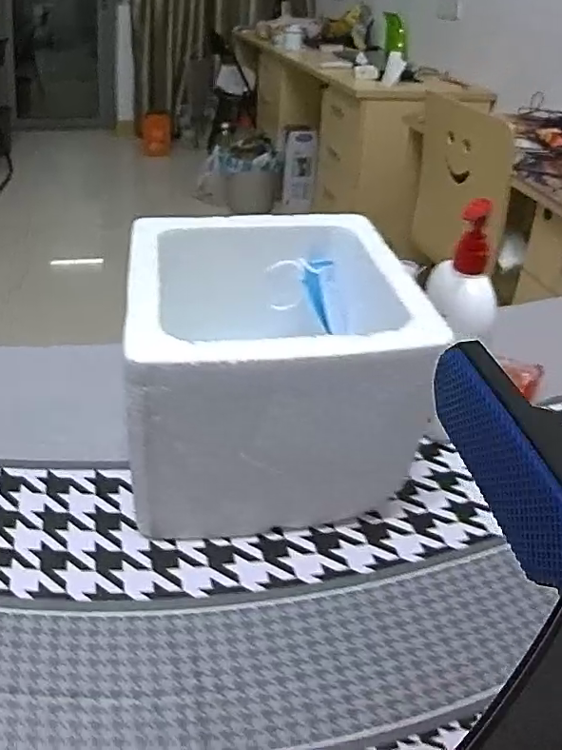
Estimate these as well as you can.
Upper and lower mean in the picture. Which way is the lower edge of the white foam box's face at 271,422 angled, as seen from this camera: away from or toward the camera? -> away
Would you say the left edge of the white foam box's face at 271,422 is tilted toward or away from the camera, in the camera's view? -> toward
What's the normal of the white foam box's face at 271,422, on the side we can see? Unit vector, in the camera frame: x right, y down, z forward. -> (0.20, 0.65, -0.73)
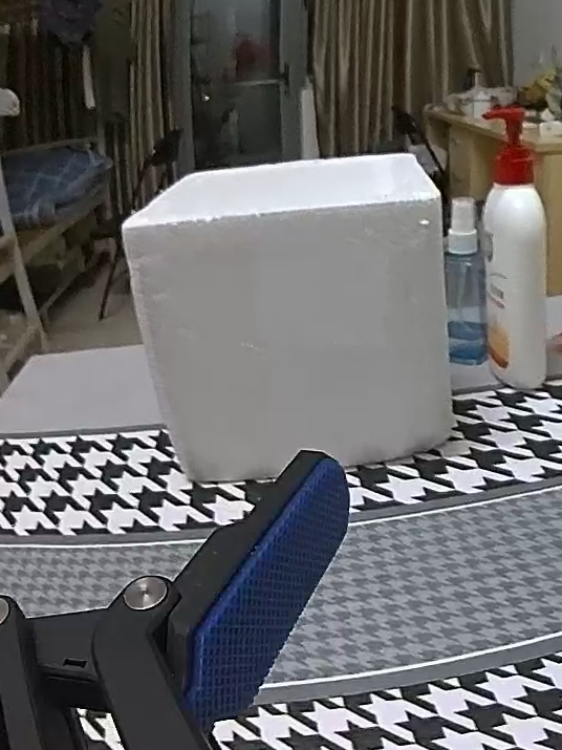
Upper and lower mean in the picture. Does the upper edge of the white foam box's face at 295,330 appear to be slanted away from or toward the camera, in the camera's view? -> toward
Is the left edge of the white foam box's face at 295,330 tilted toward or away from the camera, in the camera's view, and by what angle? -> 3 deg away
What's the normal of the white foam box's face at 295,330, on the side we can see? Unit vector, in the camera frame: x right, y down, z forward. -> (-0.06, 0.48, -0.88)
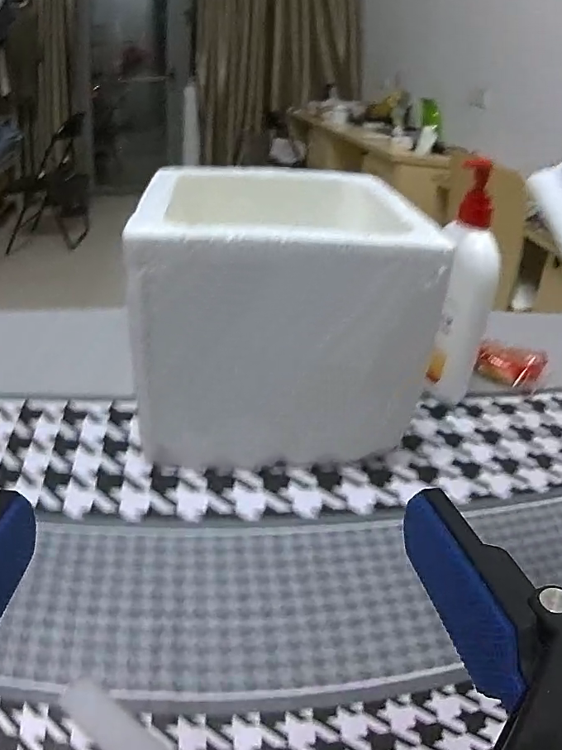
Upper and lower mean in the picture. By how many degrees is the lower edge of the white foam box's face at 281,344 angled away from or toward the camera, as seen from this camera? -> 33 deg away
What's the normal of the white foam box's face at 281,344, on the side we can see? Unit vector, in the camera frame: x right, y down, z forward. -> (0.11, 0.59, -0.80)
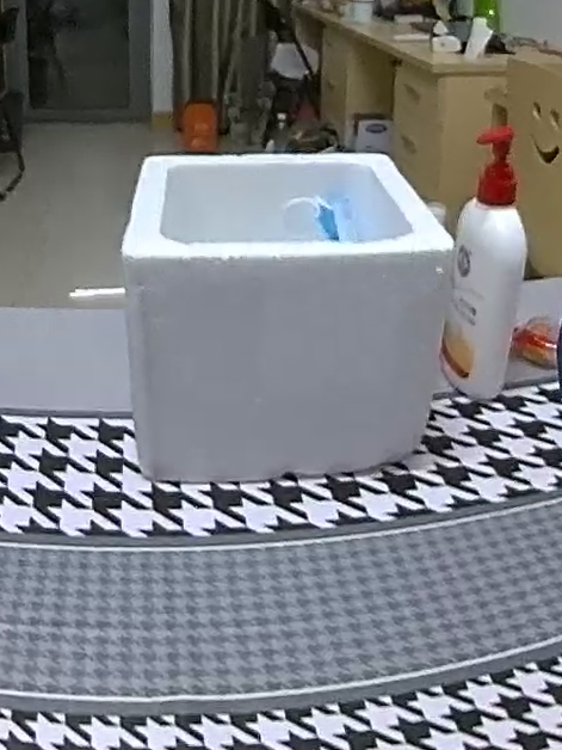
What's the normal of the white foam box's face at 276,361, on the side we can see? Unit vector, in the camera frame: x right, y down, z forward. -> (0.12, 0.59, -0.80)
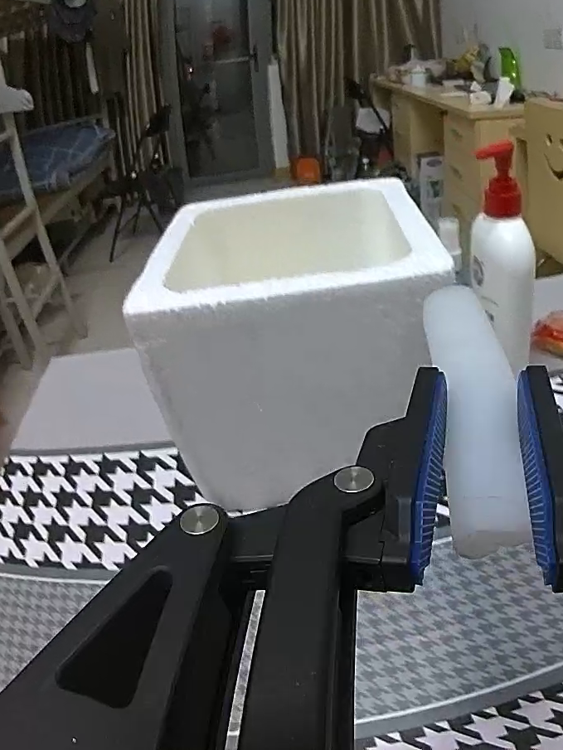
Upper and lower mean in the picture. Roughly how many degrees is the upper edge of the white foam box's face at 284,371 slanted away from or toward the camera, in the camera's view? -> 38 deg toward
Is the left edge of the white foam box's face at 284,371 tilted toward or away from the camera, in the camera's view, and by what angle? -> 0 deg
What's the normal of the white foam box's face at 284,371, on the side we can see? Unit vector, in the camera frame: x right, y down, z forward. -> (0.00, 0.62, -0.78)
